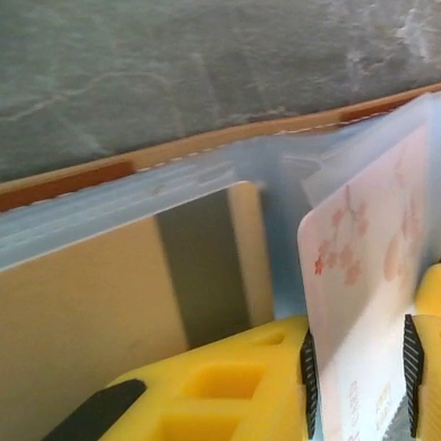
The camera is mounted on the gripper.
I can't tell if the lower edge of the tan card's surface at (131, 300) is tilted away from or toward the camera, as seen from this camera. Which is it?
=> Away.
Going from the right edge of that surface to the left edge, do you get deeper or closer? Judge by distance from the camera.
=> Closer.
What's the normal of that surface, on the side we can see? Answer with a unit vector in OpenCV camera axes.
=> (0.52, 0.27, -0.81)
